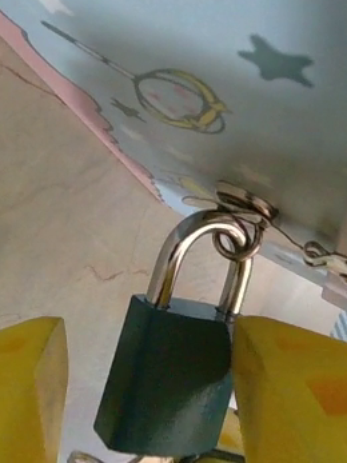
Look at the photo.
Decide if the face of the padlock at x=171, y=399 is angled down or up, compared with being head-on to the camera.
down

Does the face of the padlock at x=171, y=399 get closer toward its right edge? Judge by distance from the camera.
no

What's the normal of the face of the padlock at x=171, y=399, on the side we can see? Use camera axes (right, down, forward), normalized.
[0.41, 0.23, -0.88]

